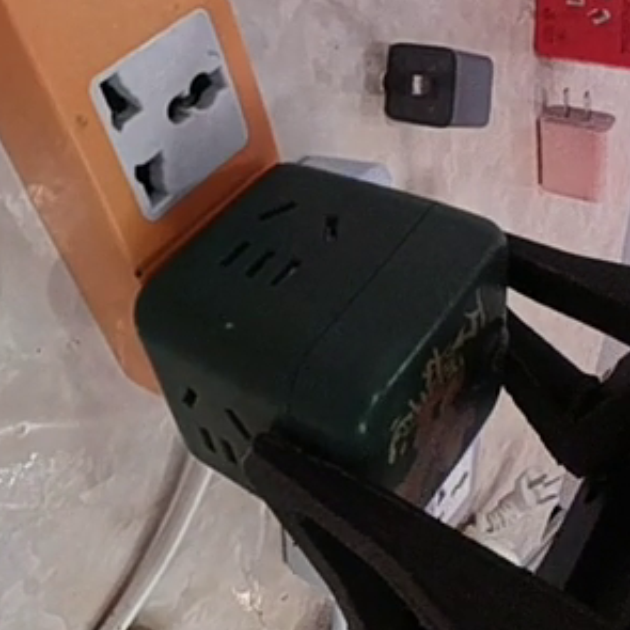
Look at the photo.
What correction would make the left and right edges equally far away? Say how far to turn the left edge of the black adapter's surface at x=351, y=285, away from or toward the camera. turn it 8 degrees toward the camera
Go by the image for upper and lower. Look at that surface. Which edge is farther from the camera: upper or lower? the upper edge
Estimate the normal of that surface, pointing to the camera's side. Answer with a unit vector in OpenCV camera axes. x=-0.13, y=-0.66, z=-0.74
